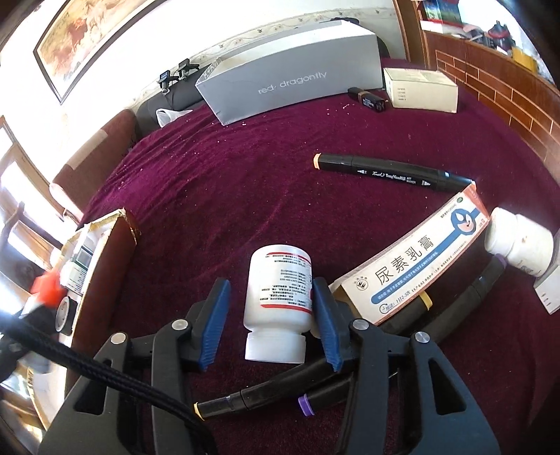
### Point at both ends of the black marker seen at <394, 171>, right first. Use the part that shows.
<473, 190> and <313, 161>

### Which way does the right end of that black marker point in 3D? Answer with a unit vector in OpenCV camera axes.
x=0.83, y=0.22, z=-0.52

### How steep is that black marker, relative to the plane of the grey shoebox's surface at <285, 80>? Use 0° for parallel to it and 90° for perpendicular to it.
26°

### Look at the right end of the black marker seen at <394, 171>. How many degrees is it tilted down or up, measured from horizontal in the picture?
down by 10°

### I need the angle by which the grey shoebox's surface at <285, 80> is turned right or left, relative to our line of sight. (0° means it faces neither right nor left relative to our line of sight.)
right by 2°

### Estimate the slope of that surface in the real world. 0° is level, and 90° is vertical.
80°

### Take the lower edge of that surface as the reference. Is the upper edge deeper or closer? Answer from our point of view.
closer

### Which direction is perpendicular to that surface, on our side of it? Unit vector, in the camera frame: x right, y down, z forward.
x=0.00, y=0.89, z=-0.46

